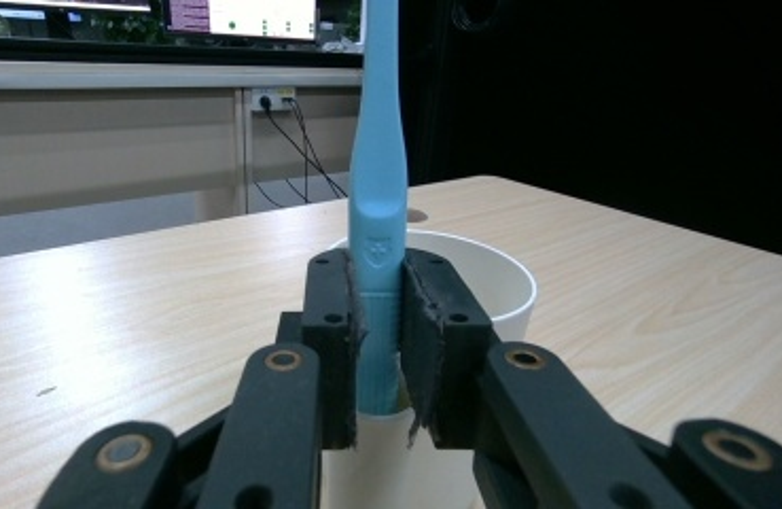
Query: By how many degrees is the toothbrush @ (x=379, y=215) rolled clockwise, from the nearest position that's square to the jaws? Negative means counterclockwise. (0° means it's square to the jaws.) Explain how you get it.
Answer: Ends: upper (x=378, y=0); lower (x=379, y=414)
Axis, lower to upper (right, down, forward): x=0.00, y=-0.98, z=-0.17
Fingers: x=-0.11, y=-0.30, z=0.95
Result: -1
